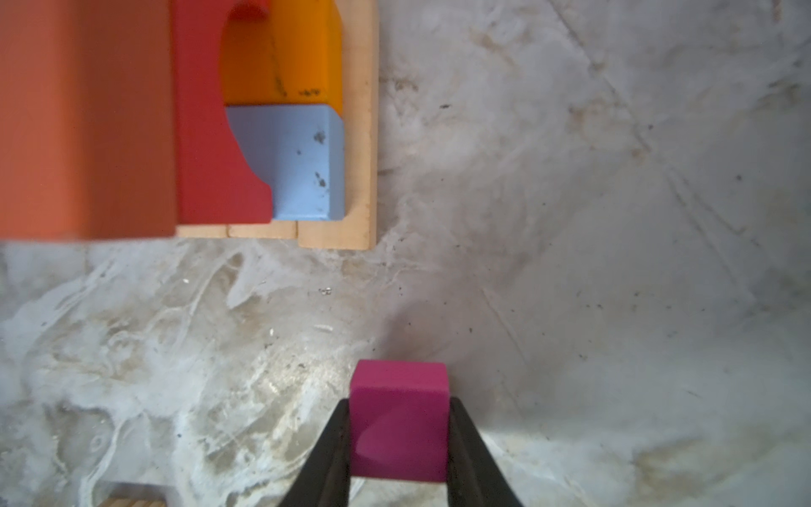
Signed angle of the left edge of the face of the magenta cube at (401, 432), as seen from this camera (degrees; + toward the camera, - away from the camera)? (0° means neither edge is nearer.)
-6
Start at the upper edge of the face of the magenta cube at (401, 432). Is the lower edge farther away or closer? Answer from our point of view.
farther away
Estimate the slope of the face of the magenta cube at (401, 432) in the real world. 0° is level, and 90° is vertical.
2 degrees
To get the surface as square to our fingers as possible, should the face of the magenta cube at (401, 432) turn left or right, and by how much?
turn it right by 6 degrees
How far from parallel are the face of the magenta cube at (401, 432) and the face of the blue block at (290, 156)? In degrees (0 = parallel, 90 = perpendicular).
1 degree
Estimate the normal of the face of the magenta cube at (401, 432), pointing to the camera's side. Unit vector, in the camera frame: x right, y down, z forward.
[-0.07, 0.07, -0.99]
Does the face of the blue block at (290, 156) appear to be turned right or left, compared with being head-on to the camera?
left
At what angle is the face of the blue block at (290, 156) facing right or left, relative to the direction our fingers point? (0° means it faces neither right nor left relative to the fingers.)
left by 6 degrees
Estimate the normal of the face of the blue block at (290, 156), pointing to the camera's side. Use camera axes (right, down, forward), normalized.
[-0.07, 0.10, -0.99]
